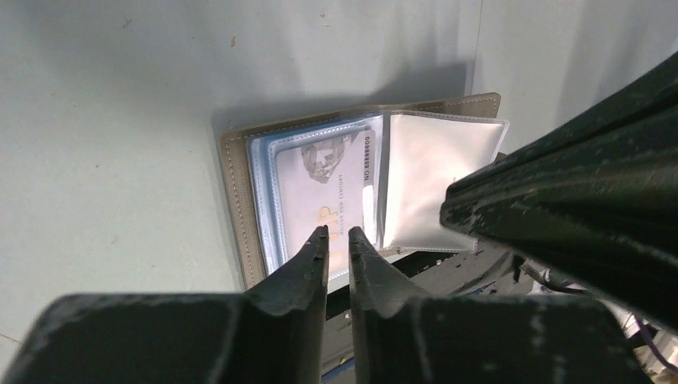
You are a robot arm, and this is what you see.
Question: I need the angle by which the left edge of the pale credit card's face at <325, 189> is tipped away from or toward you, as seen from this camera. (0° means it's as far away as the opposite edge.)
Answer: 31° toward

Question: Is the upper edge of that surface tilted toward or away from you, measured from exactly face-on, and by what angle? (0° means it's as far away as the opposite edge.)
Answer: 28° toward

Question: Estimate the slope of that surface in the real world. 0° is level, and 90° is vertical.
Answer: 2°

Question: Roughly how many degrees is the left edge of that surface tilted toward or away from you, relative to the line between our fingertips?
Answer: 30° toward

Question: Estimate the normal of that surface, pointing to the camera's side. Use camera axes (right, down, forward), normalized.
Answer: (0.49, 0.43, -0.76)

